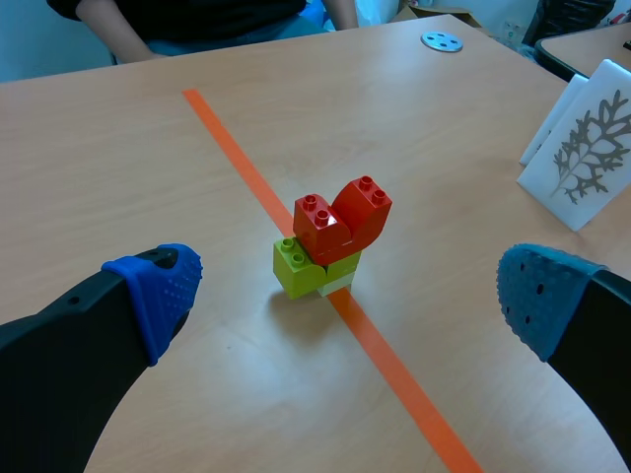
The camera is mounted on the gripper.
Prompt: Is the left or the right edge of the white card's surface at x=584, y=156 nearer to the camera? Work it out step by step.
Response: Normal (right, down, forward): [-0.88, 0.29, -0.38]
Result: The right edge

